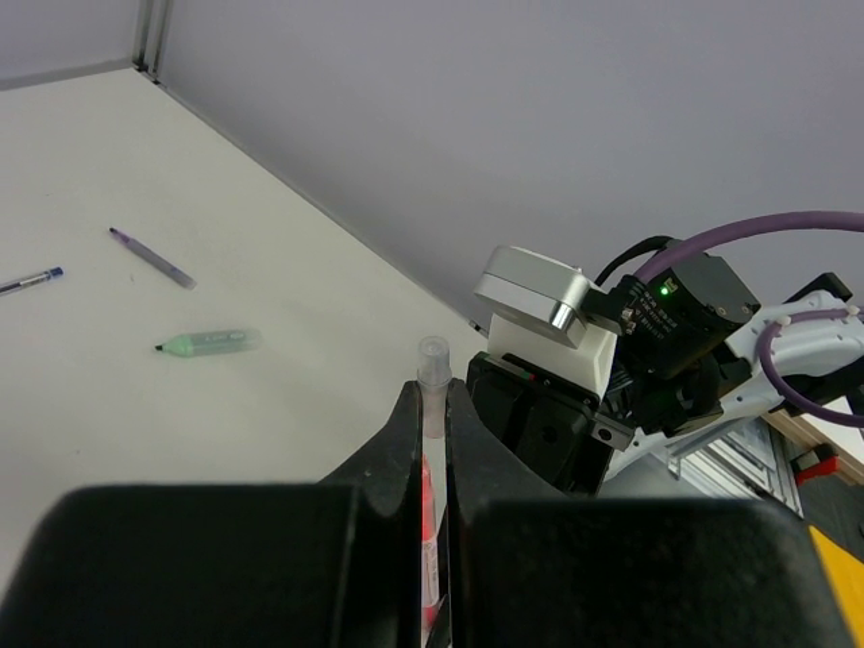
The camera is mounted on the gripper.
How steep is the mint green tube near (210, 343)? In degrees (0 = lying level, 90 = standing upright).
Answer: 1°
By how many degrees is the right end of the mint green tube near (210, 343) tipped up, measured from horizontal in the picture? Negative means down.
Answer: 6
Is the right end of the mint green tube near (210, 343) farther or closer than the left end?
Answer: farther
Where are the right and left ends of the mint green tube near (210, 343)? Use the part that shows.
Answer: (261, 338) and (155, 349)
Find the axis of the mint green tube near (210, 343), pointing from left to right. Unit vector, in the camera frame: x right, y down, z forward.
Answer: x=0.73, y=-0.08, z=0.67
